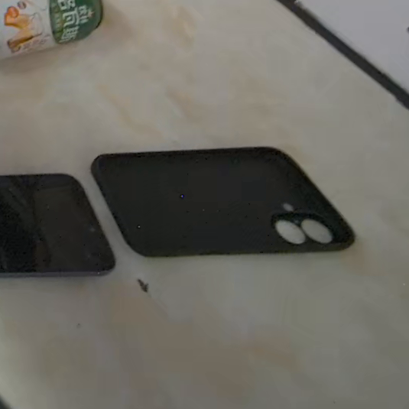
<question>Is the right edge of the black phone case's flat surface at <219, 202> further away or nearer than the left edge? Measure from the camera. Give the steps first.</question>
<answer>Normal (right, down, forward): [0.46, -0.45, -0.76]
Result: further away</answer>
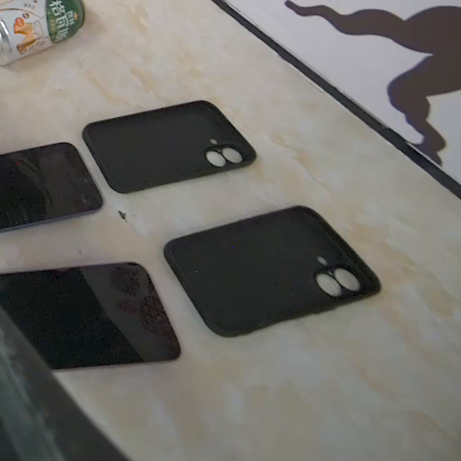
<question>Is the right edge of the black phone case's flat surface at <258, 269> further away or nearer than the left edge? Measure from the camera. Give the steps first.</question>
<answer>Normal (right, down, forward): [0.51, -0.38, -0.77]
Result: further away</answer>
